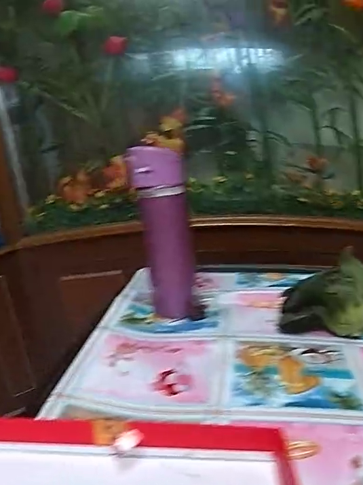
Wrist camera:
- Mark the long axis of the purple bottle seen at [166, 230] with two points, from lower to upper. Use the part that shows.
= [175, 319] and [153, 144]
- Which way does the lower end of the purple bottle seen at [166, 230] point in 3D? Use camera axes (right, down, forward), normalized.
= [0.09, 0.97, 0.22]
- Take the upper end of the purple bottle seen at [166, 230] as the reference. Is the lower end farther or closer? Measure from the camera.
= farther
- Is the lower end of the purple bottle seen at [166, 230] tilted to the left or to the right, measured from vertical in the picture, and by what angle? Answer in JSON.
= {"direction": "right", "degrees": 7}
